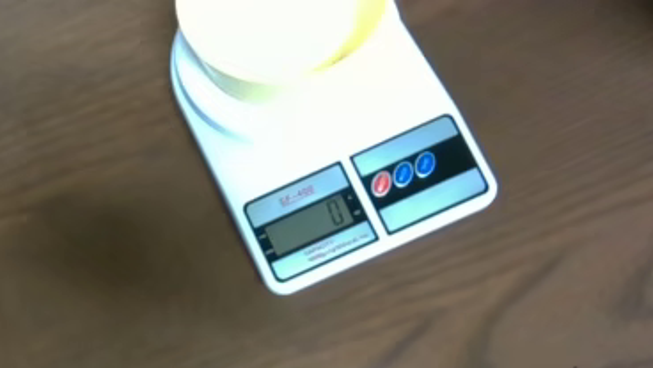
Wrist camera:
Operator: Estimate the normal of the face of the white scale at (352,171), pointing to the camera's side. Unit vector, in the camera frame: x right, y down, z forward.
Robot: x=0.18, y=-0.32, z=-0.93
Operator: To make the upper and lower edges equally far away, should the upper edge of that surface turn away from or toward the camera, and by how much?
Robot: Turn it 20° toward the camera.
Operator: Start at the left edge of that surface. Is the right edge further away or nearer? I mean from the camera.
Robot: Further away.
